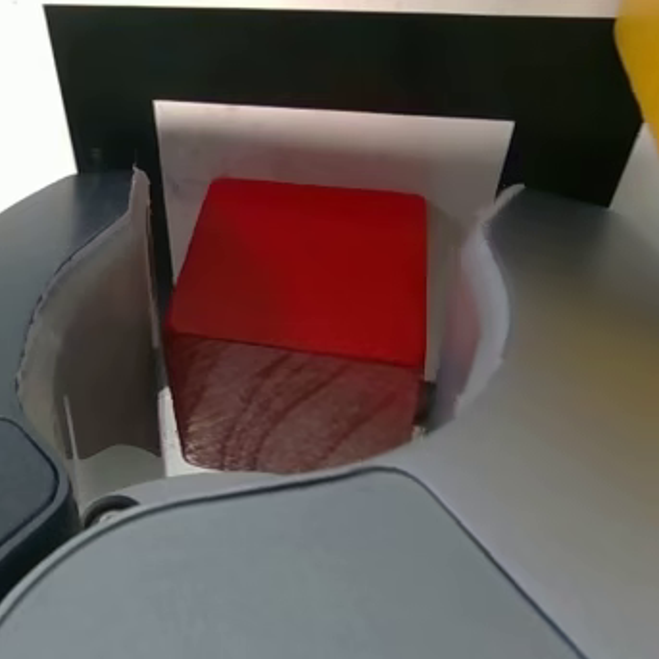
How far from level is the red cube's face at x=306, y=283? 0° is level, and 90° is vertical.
89°
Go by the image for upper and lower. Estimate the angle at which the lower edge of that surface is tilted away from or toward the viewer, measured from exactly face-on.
43° toward the viewer
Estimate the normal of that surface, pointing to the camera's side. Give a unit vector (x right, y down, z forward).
(0.07, -0.64, -0.76)
